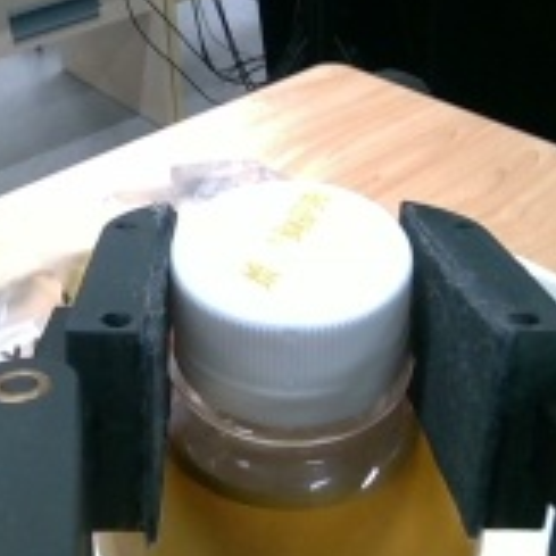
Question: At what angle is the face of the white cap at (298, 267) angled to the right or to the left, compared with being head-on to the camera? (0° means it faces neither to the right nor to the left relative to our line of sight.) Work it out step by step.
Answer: Normal (right, down, forward): x=0.03, y=-0.78, z=-0.63
Result: 5 deg right

